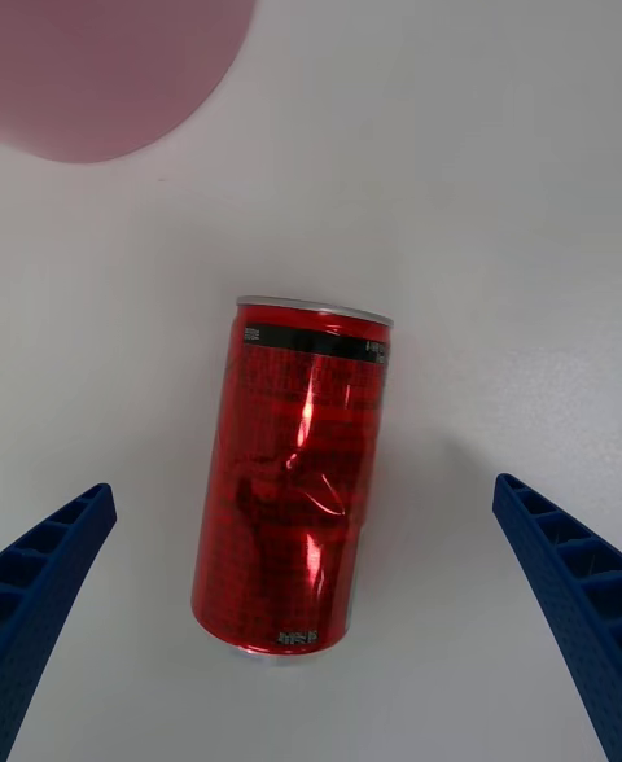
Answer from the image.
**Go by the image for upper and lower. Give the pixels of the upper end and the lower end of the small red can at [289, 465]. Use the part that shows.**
[307, 302] and [269, 654]

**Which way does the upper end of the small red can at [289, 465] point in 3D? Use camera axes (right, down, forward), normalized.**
(0.11, -0.99, -0.05)

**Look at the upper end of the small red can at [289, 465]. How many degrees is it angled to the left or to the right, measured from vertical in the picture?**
to the right by 6°

